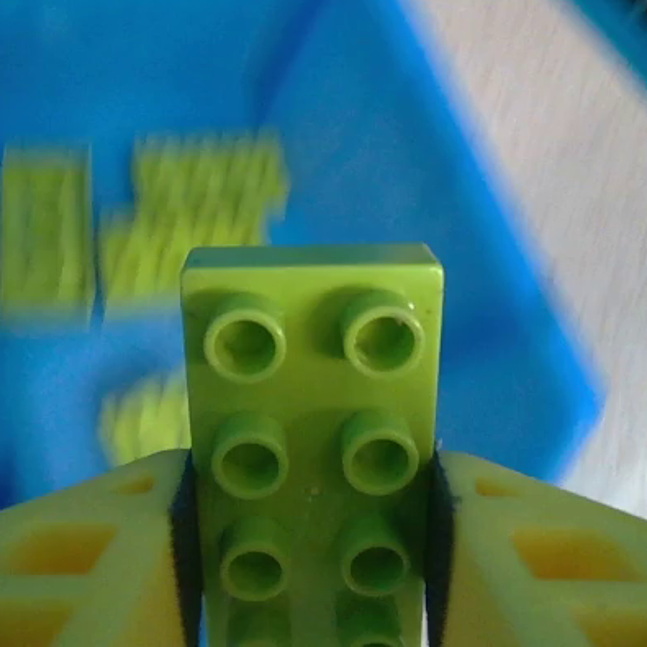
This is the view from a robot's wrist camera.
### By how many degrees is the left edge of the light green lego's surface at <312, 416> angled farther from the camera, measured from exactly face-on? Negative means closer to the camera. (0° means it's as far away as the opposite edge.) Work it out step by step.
Normal (right, down, forward): x=0.05, y=0.34, z=-0.94
Result: -2

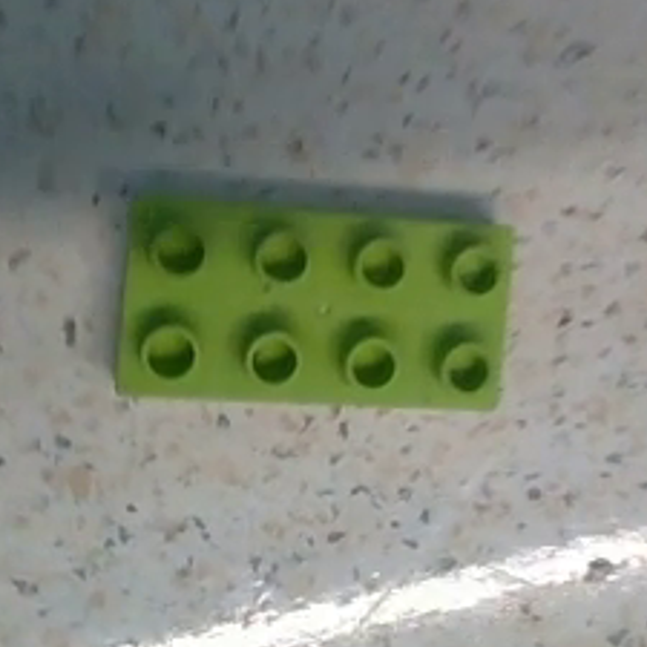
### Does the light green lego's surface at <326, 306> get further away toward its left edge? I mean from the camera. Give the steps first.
Normal (right, down, forward): x=0.19, y=0.13, z=-0.97
Result: No

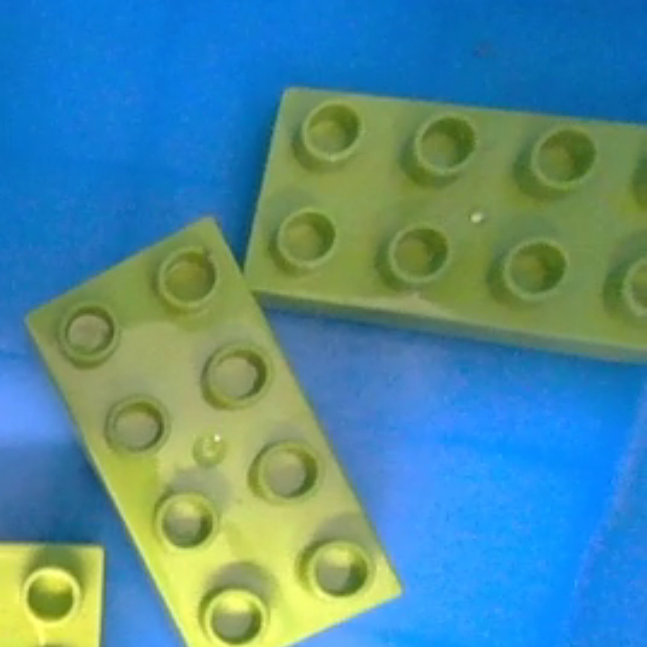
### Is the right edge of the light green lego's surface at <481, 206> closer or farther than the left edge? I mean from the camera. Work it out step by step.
Normal (right, down, forward): x=0.38, y=-0.24, z=-0.89
Result: Farther

